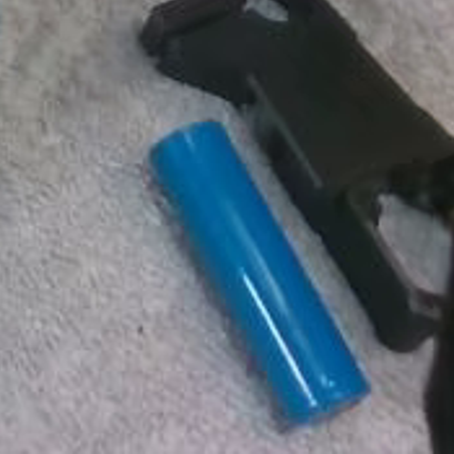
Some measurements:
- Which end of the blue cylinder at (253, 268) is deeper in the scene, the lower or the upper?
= The upper end.
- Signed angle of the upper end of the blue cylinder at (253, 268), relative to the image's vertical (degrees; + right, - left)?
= -28
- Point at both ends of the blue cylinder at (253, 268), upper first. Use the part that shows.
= (178, 130) and (332, 414)
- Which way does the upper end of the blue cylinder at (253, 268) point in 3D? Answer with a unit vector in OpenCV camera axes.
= [-0.44, -0.88, 0.21]
